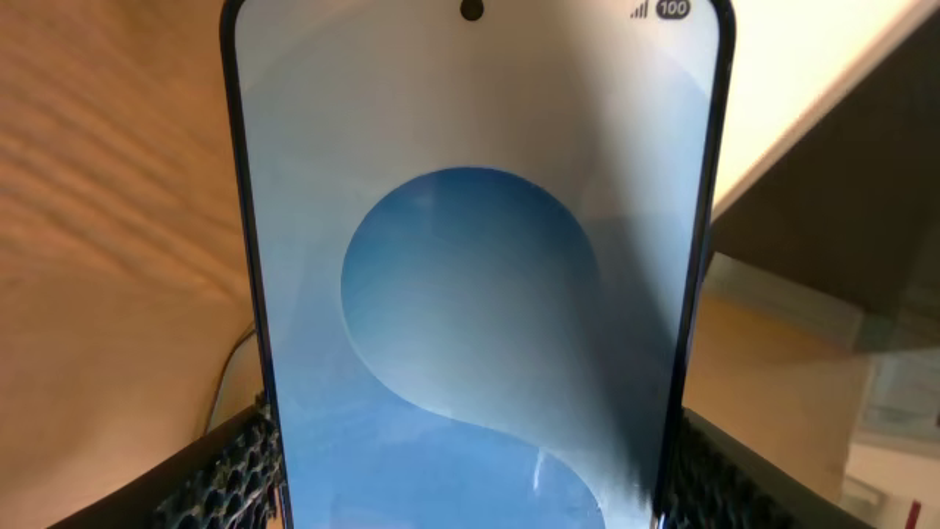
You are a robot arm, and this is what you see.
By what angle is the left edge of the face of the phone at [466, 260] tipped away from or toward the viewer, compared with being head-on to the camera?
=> 3 degrees away.
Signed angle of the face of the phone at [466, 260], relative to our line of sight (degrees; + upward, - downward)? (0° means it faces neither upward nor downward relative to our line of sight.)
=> -16
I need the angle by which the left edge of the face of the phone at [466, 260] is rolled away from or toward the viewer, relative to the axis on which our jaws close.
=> 2 degrees away.
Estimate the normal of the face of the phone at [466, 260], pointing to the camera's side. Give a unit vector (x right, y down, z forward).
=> [-0.04, 0.28, -0.96]
